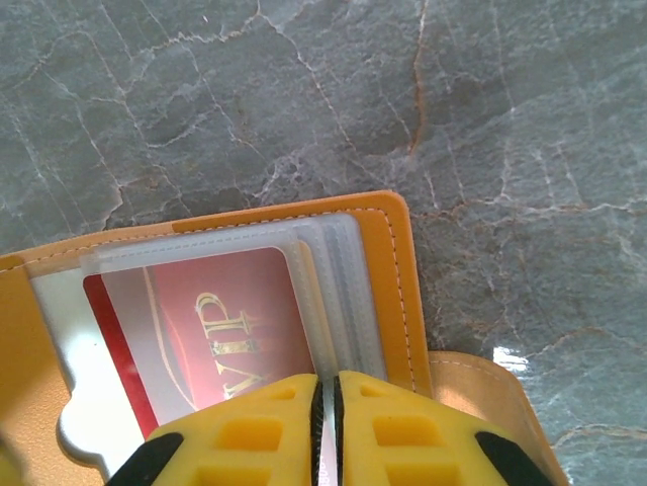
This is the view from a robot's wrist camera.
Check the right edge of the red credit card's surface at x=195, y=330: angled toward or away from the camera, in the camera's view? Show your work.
Normal (right, down, forward): x=-0.19, y=0.28, z=-0.94
Result: Toward

